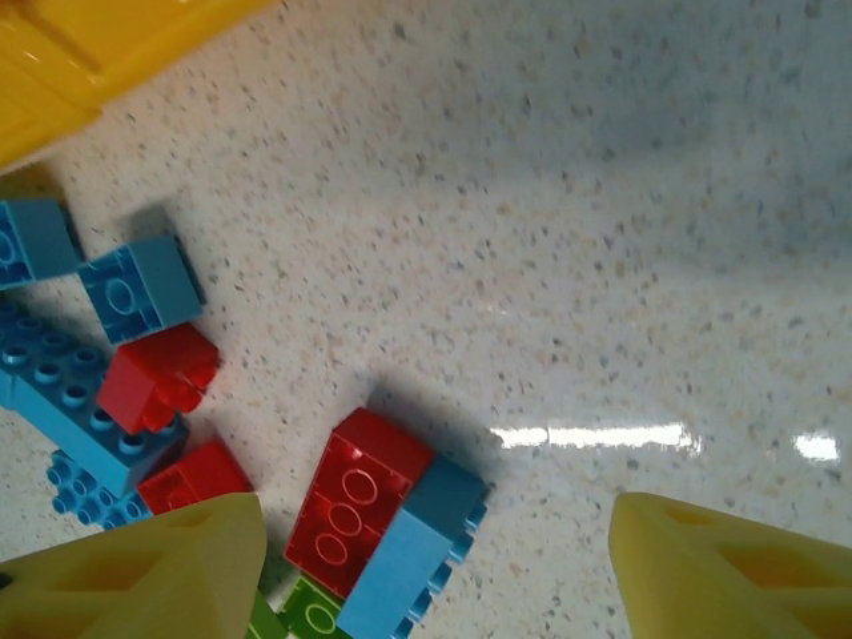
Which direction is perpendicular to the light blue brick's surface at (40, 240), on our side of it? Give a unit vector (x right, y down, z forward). (0.91, -0.11, -0.41)
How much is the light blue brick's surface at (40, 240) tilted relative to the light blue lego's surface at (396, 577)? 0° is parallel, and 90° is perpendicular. 88°
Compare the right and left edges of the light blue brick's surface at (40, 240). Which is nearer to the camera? the left edge
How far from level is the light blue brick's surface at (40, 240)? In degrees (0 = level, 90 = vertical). 90°
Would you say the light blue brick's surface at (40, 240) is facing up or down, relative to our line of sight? up
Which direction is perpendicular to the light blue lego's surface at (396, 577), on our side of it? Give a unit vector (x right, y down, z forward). (-0.33, 0.28, -0.90)
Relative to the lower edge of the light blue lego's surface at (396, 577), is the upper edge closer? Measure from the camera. yes
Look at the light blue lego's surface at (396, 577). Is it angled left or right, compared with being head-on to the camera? left
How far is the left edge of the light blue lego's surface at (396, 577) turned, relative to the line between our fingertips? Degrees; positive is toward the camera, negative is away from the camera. -19
